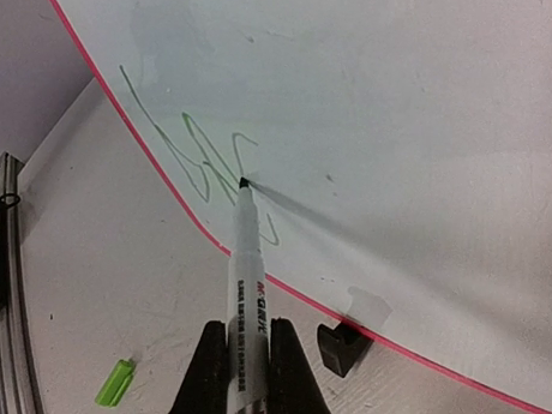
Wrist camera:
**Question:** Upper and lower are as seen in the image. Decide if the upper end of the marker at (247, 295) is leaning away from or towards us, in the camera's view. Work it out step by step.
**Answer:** Ends: upper (245, 178); lower (250, 413)
Axis, lower to upper (right, down, forward): (-0.07, -0.65, 0.76)
Result: away from us

